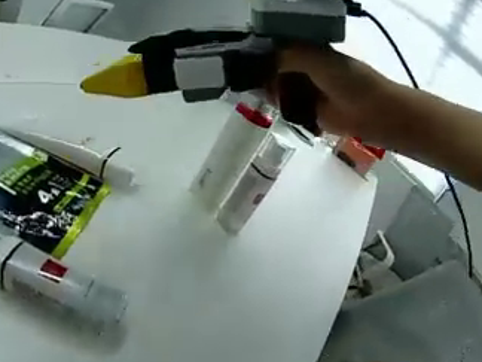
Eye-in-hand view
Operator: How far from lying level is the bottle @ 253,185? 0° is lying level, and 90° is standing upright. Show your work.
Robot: Ends: upper 283,142; lower 222,228
Axis, lower to upper (right, down, forward): x=0.54, y=-0.78, z=-0.33
Up: x=0.51, y=-0.78, z=-0.36
Result: 88°
